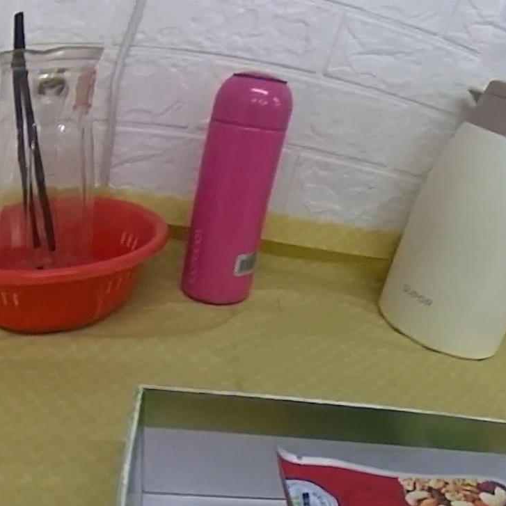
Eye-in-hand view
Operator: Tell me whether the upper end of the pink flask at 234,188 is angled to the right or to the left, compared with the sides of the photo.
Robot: right
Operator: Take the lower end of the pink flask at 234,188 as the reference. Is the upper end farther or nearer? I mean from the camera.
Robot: nearer
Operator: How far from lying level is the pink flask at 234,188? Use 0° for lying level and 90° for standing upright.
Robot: 88 degrees
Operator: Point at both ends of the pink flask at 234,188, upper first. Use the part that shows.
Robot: 262,73 and 213,305
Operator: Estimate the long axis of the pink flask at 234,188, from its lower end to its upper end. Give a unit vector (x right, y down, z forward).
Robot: x=0.17, y=-0.93, z=-0.33
